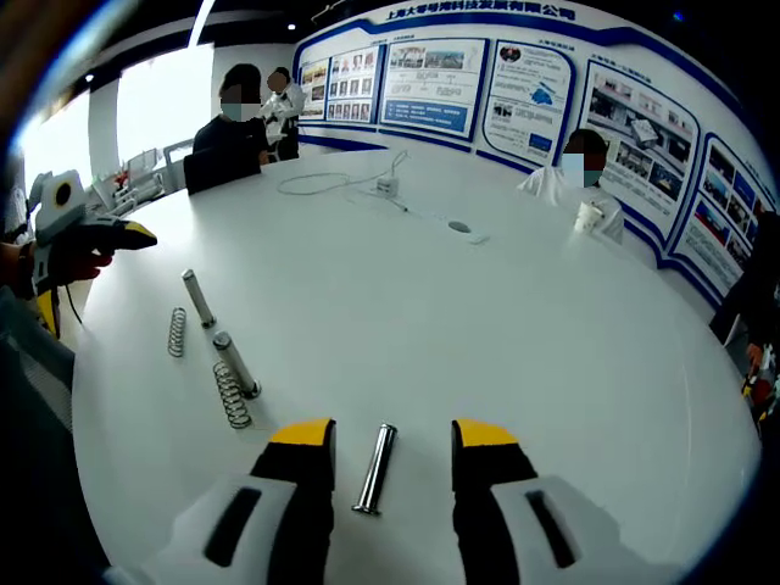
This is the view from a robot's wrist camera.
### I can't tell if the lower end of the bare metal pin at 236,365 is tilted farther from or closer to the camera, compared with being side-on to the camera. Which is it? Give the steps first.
Ends: lower 256,396; upper 217,332
Axis, upper to lower (right, down, forward): x=-0.10, y=0.76, z=0.64
Result: farther

